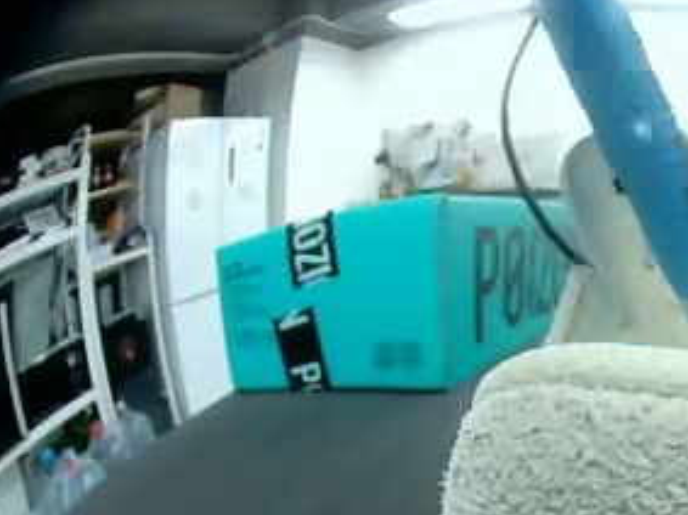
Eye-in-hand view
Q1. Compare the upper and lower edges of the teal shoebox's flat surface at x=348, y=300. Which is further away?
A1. the lower edge

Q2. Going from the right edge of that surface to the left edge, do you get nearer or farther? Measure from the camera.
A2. farther

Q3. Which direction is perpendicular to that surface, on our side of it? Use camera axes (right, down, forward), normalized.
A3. (-0.65, 0.10, -0.76)

